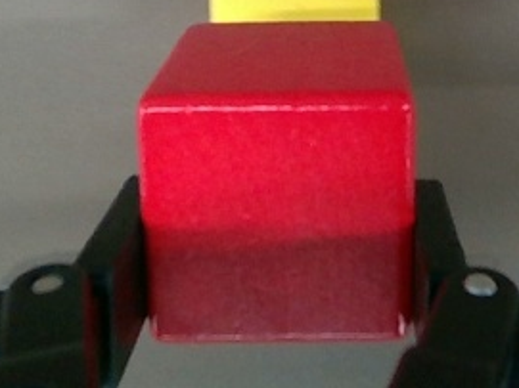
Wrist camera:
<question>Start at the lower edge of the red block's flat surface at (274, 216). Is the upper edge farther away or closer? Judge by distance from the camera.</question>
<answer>closer</answer>
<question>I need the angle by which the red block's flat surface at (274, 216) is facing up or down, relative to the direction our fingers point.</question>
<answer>1 degree down</answer>
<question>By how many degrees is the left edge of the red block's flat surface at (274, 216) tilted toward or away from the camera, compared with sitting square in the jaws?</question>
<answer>2 degrees toward</answer>
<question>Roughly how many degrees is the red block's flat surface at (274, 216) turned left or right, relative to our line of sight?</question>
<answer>2 degrees left</answer>
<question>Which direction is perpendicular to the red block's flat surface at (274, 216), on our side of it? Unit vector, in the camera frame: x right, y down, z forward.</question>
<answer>(-0.06, 0.42, -0.91)</answer>
